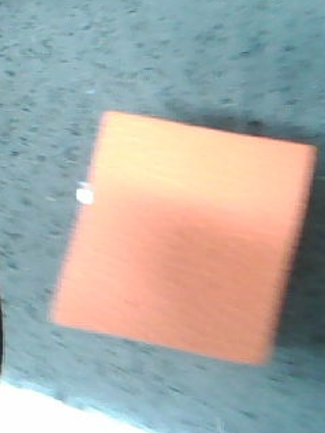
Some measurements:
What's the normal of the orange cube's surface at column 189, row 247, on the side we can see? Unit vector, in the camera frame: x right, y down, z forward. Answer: x=-0.13, y=-0.08, z=-0.99
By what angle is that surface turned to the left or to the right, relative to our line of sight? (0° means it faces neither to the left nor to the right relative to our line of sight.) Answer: 5° left
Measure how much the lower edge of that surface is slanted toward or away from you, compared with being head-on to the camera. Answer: 2° toward
